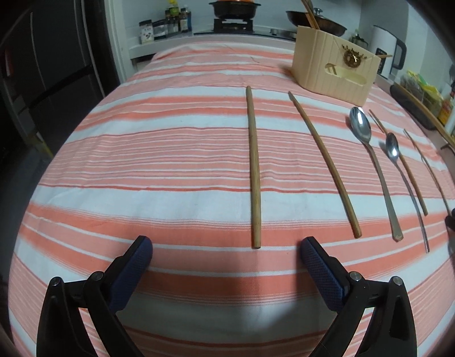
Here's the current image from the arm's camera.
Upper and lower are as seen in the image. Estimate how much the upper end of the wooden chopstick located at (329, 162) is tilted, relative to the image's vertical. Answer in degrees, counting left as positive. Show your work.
Ends: upper (288, 92); lower (357, 238)
Result: 26

